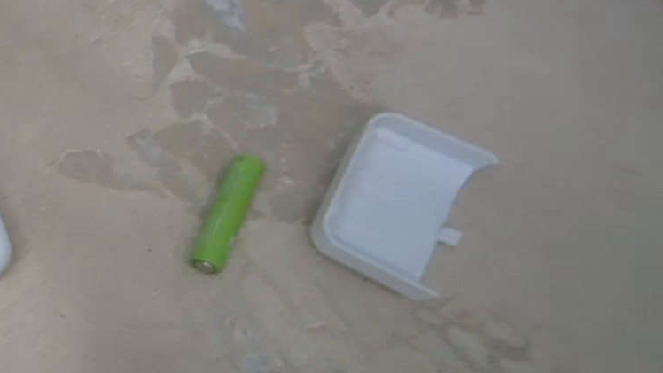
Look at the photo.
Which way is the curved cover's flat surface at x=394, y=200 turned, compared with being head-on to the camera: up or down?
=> Up.
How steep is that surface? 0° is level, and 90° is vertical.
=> 8 degrees.
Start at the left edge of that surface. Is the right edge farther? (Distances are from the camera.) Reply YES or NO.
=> YES
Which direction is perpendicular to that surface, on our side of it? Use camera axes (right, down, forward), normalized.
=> [0.60, -0.29, -0.75]
